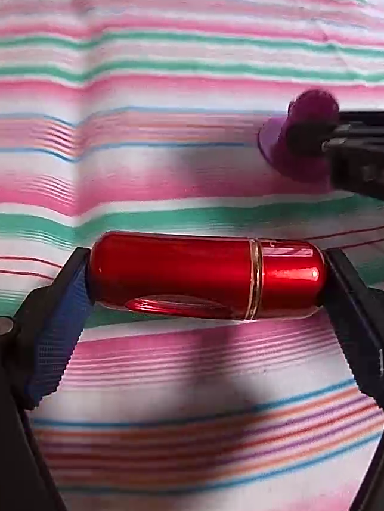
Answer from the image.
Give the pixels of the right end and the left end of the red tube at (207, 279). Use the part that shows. (325, 283) and (89, 266)
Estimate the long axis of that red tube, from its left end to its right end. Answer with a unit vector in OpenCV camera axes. [1.00, 0.08, -0.04]
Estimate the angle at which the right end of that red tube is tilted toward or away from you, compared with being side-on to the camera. 0°.
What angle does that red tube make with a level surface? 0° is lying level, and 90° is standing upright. 6°.
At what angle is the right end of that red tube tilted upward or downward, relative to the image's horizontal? Down by 4°.
